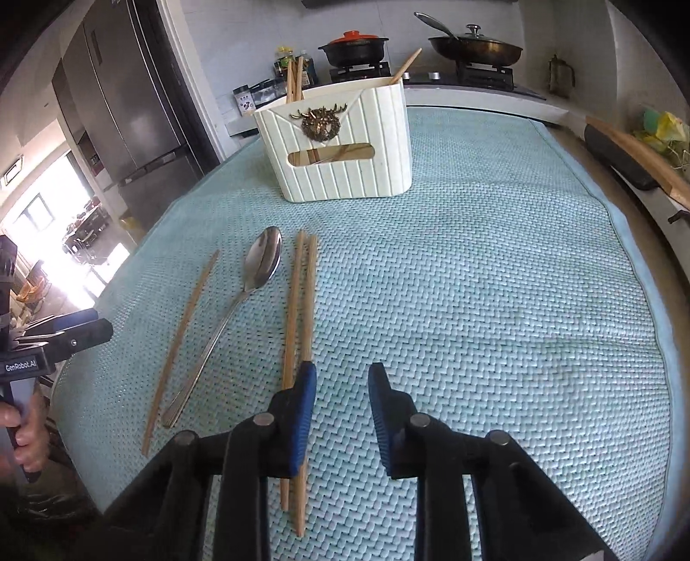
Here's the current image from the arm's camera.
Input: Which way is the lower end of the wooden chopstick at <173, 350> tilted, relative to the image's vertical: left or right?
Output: left
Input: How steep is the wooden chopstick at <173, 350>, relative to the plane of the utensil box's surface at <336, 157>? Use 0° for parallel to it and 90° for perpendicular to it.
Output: 80 degrees
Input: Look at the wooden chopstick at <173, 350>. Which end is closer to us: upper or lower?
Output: lower
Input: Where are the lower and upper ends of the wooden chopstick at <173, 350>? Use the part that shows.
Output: <144, 455> and <217, 250>
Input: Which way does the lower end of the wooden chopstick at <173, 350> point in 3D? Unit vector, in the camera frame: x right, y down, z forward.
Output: [-0.04, 0.74, -0.68]
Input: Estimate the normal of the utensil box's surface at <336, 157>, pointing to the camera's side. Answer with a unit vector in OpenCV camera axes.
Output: [-0.21, 0.76, -0.61]
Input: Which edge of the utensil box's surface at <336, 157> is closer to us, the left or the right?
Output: right
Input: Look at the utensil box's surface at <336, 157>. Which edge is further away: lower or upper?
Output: lower
